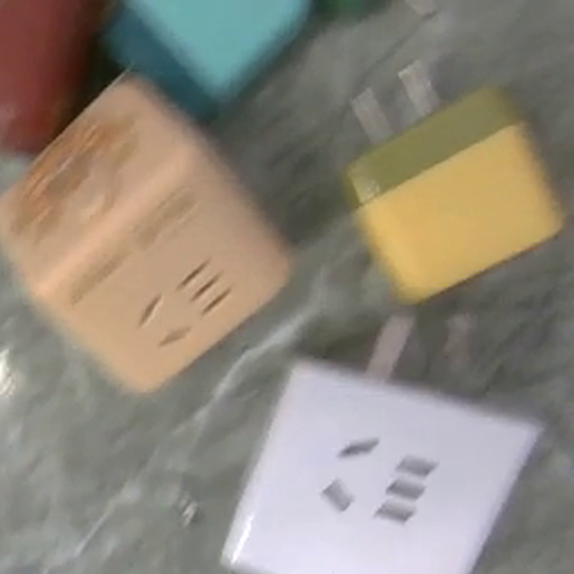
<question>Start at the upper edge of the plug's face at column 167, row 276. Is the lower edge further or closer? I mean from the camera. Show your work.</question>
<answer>Normal (right, down, forward): x=0.45, y=0.49, z=-0.75
Result: further</answer>
